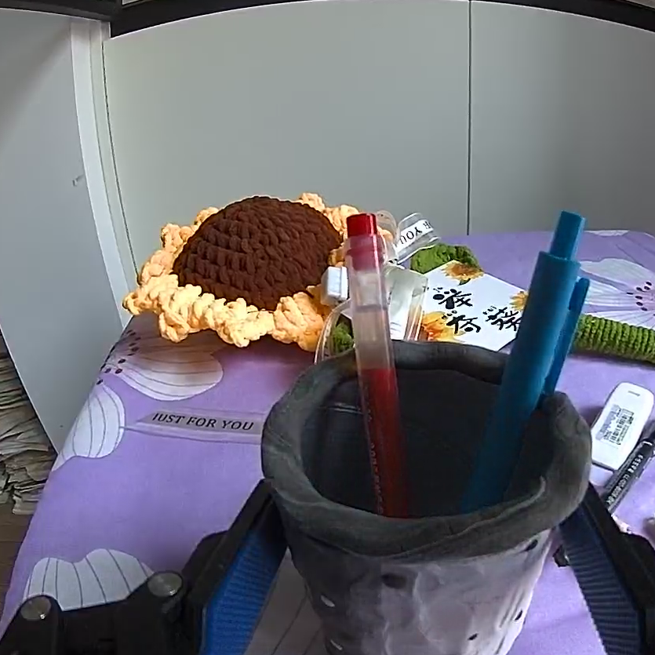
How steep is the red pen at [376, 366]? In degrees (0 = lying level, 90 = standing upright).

61 degrees.

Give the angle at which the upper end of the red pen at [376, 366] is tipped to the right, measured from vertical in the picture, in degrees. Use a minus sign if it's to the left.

-6

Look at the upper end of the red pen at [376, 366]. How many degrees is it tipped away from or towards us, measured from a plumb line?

29 degrees away.

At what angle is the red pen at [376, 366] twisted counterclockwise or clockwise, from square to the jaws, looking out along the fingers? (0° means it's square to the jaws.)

6 degrees CCW.

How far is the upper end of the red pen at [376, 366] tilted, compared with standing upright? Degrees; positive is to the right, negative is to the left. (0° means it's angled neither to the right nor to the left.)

-2

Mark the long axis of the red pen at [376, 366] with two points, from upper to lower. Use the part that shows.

[362, 215] and [393, 517]

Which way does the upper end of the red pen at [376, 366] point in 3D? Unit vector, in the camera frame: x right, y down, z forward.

[-0.10, -0.99, 0.02]

